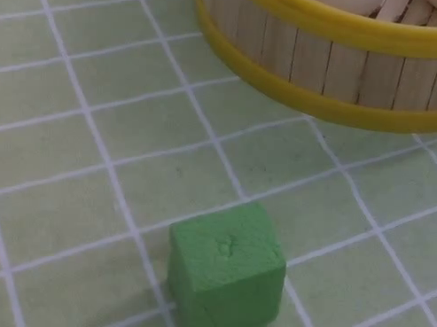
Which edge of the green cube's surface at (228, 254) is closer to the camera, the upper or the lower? the lower edge
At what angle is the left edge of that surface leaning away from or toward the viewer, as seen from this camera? 4° toward the viewer
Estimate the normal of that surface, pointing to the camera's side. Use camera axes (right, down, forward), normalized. [0.05, -0.67, -0.74]
